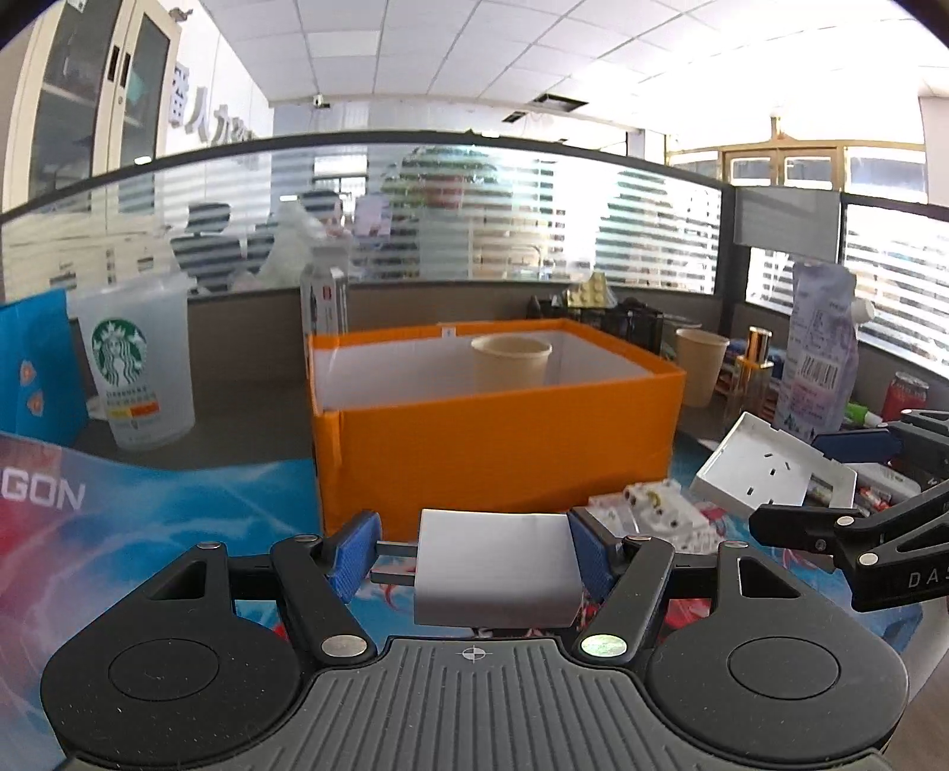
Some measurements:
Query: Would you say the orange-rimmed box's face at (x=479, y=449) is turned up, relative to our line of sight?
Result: nope
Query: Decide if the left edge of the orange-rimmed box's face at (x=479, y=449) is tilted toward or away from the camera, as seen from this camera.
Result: toward
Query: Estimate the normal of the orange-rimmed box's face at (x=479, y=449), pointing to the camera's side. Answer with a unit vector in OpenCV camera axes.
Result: x=0.33, y=0.30, z=-0.89
